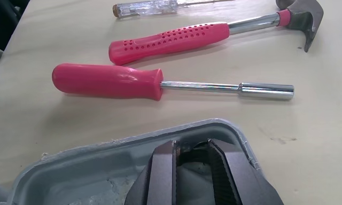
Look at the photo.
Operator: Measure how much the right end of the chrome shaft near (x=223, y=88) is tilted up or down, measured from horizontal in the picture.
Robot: 4° down
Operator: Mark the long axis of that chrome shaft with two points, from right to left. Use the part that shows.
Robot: (x=294, y=93) and (x=160, y=84)
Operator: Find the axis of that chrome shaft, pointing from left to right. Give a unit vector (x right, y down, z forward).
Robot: (0.96, 0.08, -0.27)
